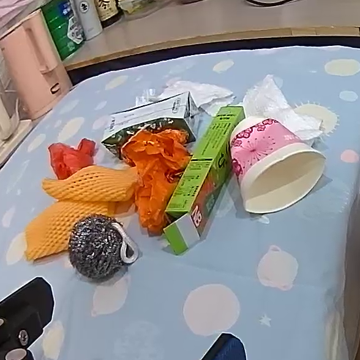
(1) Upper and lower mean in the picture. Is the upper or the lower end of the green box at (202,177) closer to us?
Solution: Lower.
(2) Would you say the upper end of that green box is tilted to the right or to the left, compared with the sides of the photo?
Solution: Right.
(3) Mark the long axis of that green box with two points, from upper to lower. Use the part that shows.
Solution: (234,103) and (177,253)
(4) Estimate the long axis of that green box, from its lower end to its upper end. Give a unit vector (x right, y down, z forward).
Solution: (0.33, -0.78, 0.53)
